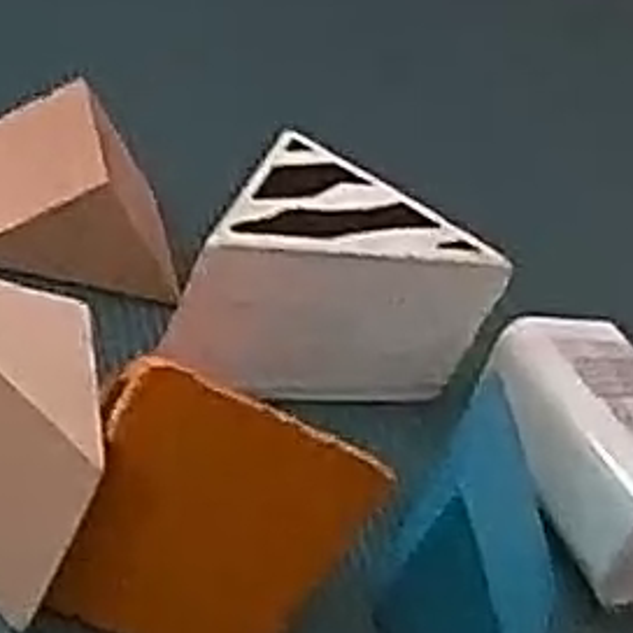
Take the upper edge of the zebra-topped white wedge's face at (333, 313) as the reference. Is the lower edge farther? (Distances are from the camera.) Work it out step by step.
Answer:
Normal (right, down, forward): [0.48, 0.63, -0.61]
Result: yes
